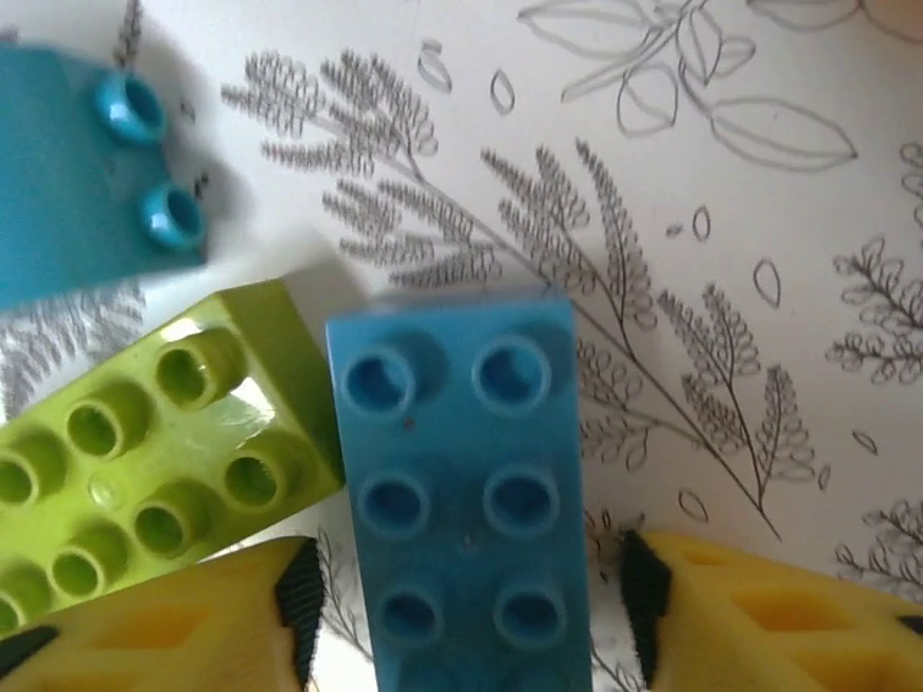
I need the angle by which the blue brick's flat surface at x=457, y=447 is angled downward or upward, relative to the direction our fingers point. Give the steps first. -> Normal (right, down, forward): x=-0.07, y=0.21, z=-0.98
Fingers: x=0.00, y=-0.42, z=0.91
Result: upward by 13 degrees
